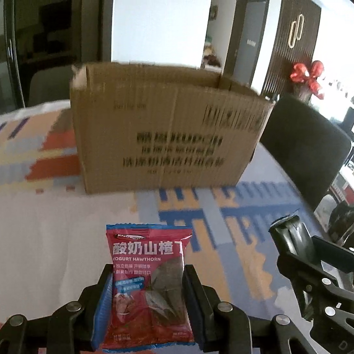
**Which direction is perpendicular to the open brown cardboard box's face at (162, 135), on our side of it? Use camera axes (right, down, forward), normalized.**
[0.23, 0.68, -0.69]

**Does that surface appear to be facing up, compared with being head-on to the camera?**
no

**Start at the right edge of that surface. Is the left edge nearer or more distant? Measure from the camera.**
nearer

